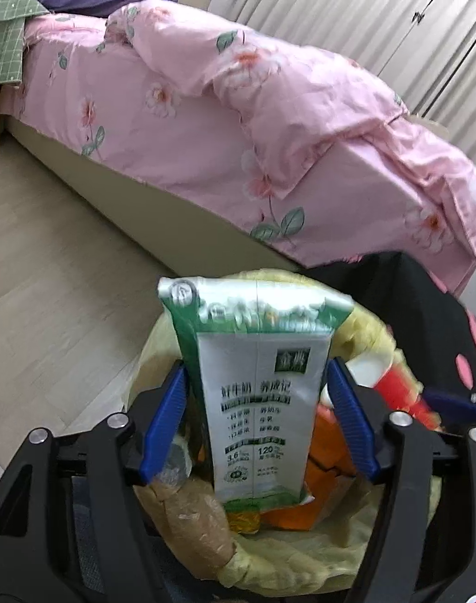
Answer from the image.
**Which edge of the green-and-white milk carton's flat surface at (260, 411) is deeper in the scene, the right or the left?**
Right.

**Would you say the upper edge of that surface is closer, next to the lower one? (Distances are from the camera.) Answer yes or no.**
Yes.

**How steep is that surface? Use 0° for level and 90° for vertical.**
49 deg.

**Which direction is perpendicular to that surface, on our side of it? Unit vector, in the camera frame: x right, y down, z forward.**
[0.08, 0.19, -0.98]

